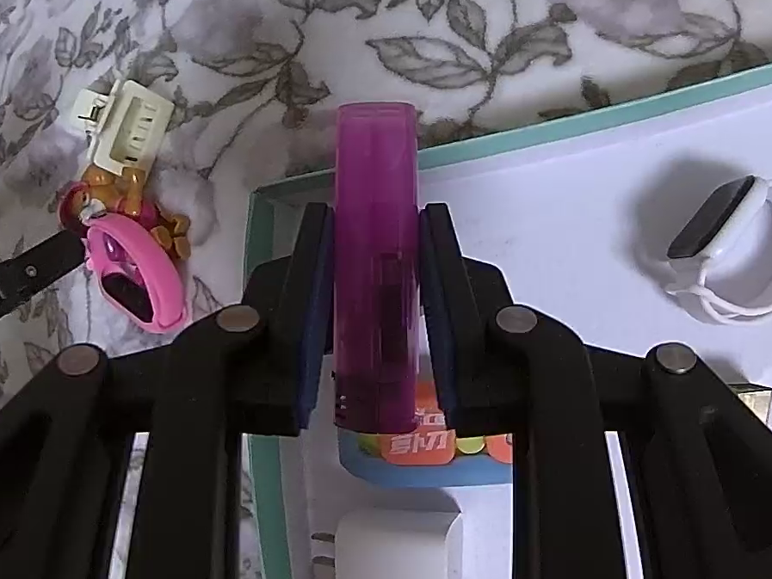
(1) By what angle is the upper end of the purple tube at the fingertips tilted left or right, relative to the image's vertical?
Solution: 1 degree right
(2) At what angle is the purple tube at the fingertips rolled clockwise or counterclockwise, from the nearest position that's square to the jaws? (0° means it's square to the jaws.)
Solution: 1 degree clockwise
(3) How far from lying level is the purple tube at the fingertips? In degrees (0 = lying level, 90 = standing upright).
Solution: 13 degrees
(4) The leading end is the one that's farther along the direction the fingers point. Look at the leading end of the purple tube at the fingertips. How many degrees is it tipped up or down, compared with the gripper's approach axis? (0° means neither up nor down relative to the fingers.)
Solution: 63 degrees up
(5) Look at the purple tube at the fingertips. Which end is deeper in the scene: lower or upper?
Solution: Lower
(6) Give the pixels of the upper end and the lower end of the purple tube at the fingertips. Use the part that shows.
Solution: (380, 102) and (372, 432)
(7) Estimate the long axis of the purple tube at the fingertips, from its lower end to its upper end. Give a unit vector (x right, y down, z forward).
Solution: x=0.02, y=-0.98, z=-0.18
